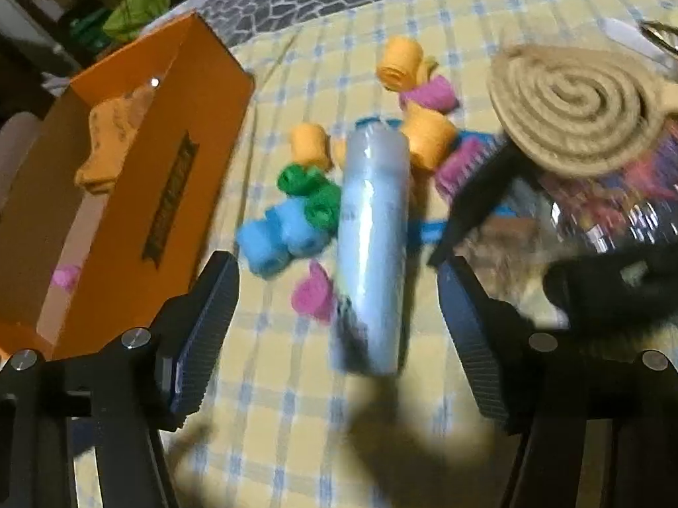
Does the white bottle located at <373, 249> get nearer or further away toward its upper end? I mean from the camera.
further away
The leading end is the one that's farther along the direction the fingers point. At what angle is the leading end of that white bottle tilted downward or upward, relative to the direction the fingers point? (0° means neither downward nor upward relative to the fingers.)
54 deg upward
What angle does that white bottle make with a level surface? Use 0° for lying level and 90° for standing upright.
13 deg
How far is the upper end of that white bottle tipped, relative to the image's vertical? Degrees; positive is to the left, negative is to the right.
-2
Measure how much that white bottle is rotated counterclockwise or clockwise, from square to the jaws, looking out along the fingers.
3 deg clockwise
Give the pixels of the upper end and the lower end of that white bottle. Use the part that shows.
<375, 122> and <368, 374>
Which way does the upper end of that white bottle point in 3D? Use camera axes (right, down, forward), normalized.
(0.05, -0.99, 0.12)
